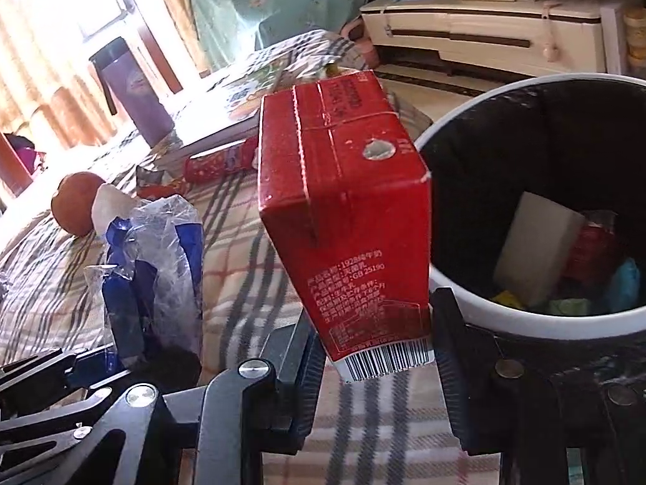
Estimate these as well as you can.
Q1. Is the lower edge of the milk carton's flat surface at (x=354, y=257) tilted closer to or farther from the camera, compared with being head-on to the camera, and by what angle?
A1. 49° farther from the camera

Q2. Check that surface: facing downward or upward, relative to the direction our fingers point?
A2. downward

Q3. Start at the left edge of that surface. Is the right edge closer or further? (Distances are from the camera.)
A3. further

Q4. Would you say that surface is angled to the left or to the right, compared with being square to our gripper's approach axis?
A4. to the right

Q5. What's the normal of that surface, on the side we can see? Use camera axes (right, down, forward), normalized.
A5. x=0.09, y=0.72, z=-0.69

